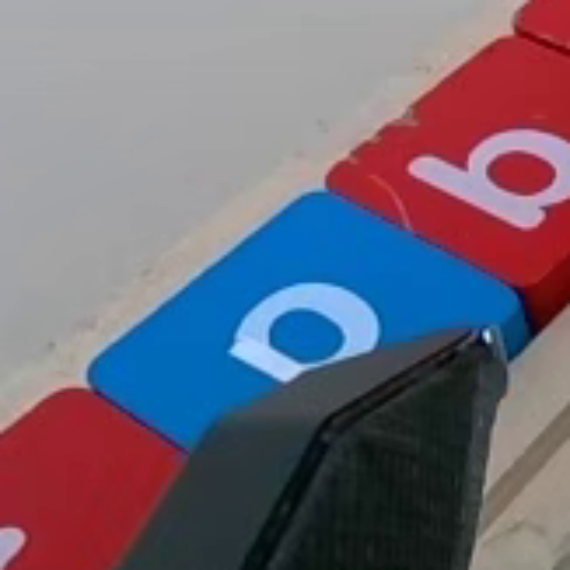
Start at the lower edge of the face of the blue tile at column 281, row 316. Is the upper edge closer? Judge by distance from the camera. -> No.
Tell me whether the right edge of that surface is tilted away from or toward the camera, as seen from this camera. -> Toward.
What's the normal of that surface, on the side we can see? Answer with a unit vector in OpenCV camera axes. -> x=-0.28, y=-0.68, z=-0.68
